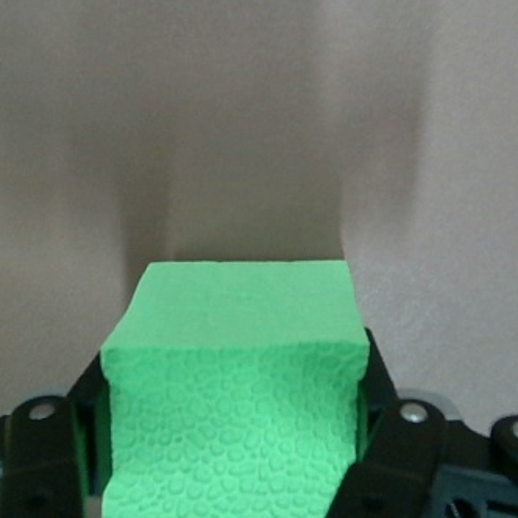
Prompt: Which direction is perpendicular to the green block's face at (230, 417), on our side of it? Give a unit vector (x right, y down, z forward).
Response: (0.03, 0.31, -0.95)

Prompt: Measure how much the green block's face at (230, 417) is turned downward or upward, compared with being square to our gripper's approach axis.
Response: 3 degrees down

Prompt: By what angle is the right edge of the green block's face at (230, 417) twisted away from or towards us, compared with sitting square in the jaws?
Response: 4 degrees away

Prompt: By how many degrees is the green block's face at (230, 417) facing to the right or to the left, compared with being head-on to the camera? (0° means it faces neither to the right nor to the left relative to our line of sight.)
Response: 0 degrees

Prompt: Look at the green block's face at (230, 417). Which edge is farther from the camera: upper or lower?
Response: Lower

